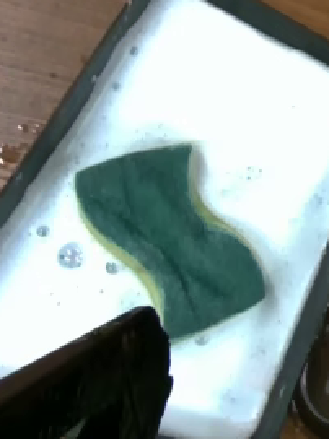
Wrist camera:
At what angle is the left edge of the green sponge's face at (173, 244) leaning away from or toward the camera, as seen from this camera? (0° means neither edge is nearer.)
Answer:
Toward the camera by 2 degrees.
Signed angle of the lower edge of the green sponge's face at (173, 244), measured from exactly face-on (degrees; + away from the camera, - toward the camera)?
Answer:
-2
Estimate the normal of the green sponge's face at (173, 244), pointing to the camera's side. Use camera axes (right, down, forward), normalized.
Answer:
(0.02, -0.07, -1.00)
